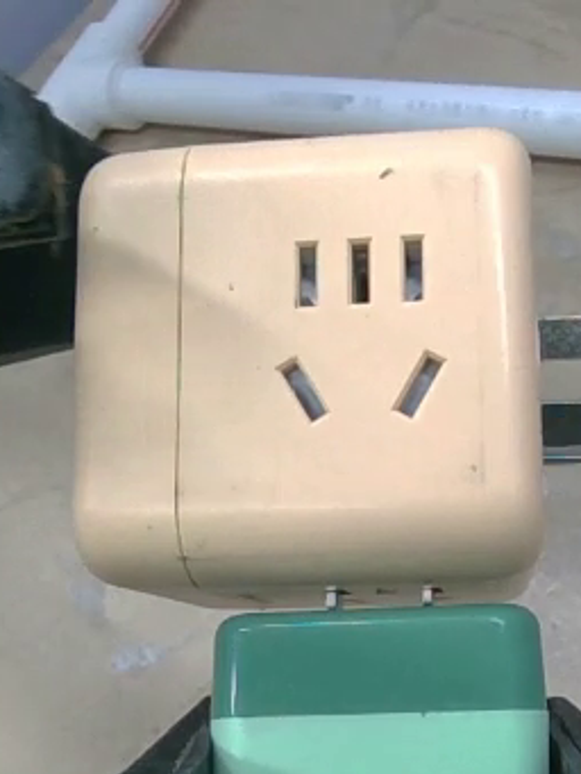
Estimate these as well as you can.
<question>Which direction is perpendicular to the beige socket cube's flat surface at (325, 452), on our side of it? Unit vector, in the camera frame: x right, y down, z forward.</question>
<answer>(-0.15, -0.25, -0.96)</answer>
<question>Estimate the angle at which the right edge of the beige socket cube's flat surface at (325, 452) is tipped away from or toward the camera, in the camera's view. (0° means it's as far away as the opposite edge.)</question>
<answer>Toward by 7 degrees</answer>
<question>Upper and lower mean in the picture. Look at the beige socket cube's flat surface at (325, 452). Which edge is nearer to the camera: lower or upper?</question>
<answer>Lower</answer>
